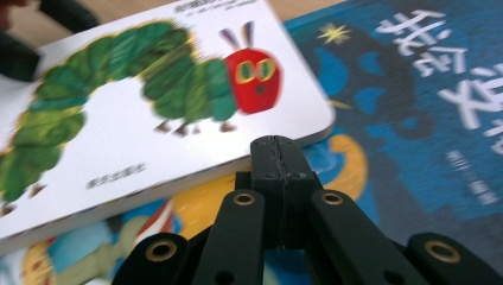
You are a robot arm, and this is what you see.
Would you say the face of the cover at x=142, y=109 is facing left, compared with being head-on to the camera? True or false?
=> true
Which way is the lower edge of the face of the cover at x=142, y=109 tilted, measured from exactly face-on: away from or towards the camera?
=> towards
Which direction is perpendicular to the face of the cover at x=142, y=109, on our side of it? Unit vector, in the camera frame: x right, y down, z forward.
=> [-0.12, -0.47, -0.88]
